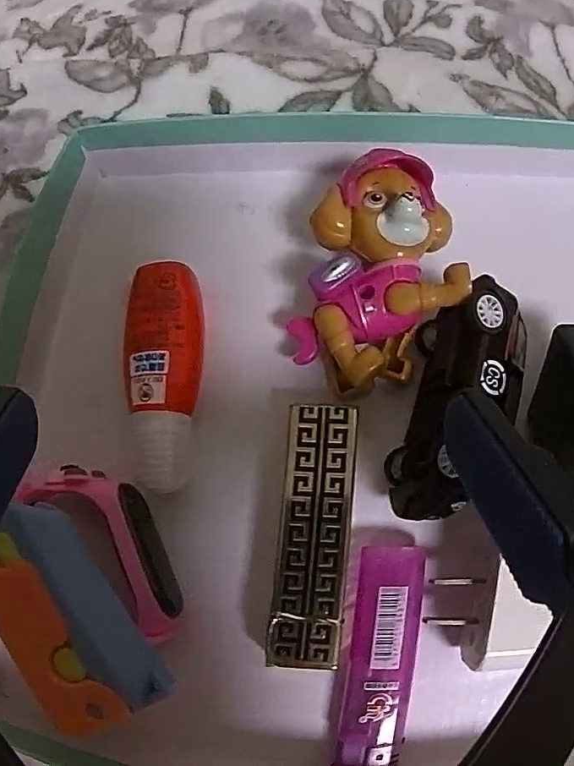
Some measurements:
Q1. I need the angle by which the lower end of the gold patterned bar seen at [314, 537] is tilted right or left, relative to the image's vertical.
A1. left by 6°

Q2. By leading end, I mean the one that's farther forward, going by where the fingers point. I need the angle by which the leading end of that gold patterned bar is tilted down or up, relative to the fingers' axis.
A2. up by 44°

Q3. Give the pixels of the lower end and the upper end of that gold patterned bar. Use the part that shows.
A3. [298, 668] and [326, 404]

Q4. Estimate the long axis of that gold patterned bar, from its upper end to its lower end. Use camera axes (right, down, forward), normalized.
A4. (-0.08, 0.96, -0.28)

